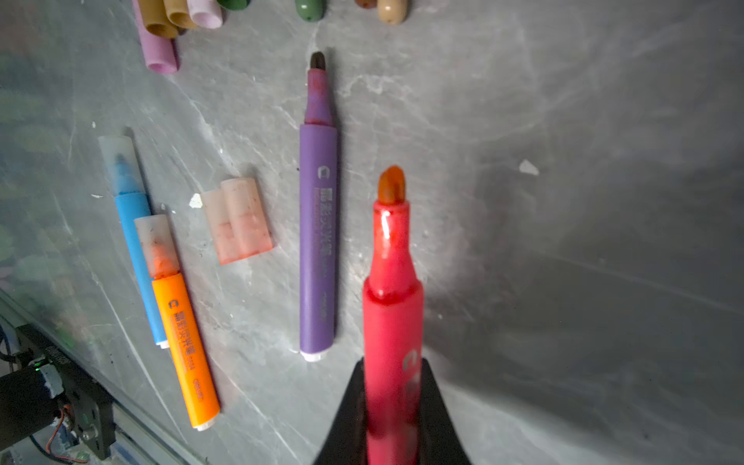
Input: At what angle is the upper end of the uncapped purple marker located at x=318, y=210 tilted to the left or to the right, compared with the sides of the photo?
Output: 0 degrees
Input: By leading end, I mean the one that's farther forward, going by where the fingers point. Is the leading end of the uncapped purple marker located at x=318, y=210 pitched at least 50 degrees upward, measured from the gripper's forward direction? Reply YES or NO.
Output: YES
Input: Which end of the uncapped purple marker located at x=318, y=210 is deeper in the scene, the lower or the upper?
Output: The lower end
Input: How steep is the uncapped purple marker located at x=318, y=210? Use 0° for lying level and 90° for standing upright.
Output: 1 degree
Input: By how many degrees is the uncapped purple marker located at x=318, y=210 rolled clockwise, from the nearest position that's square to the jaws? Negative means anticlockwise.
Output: 3
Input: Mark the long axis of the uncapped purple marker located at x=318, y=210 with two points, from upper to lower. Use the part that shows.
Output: x=320, y=52 and x=319, y=360
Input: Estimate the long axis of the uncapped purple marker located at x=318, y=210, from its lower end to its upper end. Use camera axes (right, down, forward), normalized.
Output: x=0.04, y=-0.98, z=-0.21
